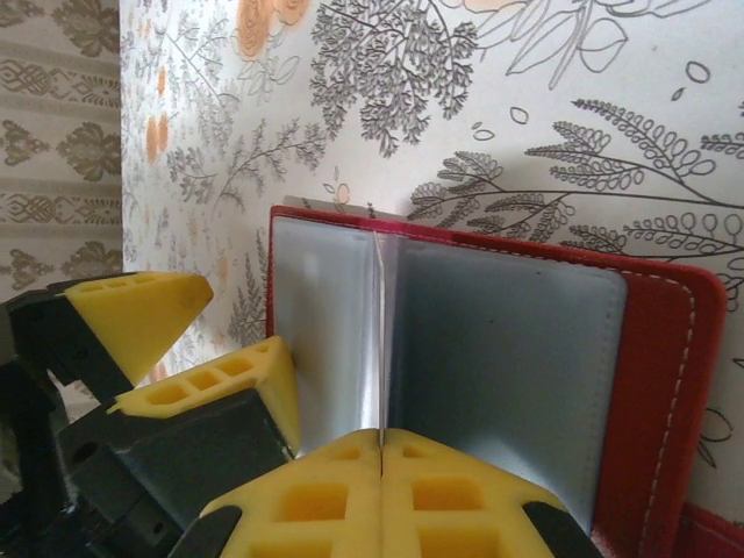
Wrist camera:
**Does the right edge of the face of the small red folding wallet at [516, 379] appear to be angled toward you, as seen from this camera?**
Yep.

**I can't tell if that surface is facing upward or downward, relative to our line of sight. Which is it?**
Down.

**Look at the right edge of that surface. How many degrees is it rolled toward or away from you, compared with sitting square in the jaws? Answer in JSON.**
{"direction": "toward", "degrees": 50}

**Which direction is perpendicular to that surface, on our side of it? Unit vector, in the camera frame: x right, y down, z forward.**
[-0.77, 0.09, -0.63]

